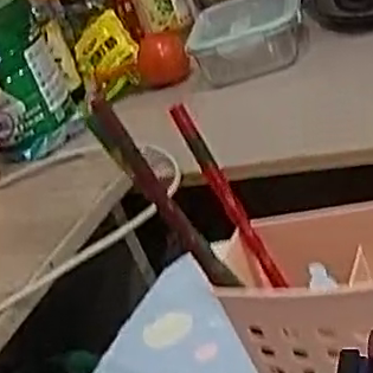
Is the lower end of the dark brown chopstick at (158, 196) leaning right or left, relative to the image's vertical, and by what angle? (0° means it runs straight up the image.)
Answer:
37 deg right
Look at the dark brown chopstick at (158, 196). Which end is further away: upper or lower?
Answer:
lower
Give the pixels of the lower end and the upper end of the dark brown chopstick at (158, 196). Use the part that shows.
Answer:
(234, 294) and (86, 97)
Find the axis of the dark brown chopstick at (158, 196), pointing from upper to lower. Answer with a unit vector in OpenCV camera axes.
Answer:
(0.58, 0.77, 0.27)
